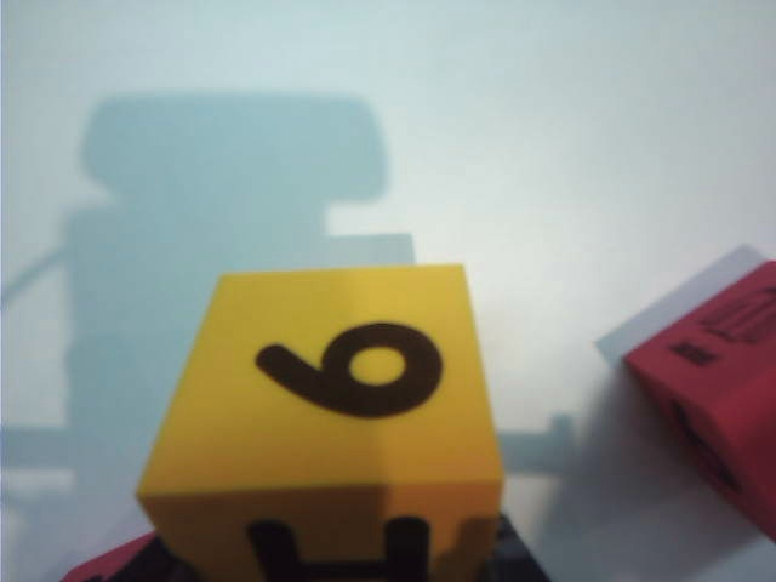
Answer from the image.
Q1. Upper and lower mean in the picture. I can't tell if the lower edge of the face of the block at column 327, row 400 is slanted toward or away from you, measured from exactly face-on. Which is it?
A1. Toward me.

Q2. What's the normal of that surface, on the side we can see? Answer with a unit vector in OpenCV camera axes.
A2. [-0.07, -0.75, -0.66]

